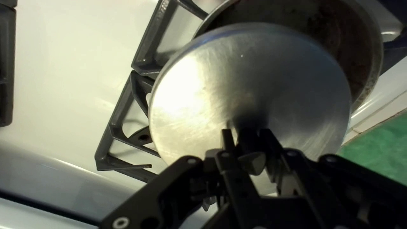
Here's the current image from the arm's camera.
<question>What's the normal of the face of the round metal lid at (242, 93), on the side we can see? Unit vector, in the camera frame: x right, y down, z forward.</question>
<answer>[-0.02, 0.53, -0.85]</answer>
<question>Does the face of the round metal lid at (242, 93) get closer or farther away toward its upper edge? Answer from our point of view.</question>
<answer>closer</answer>
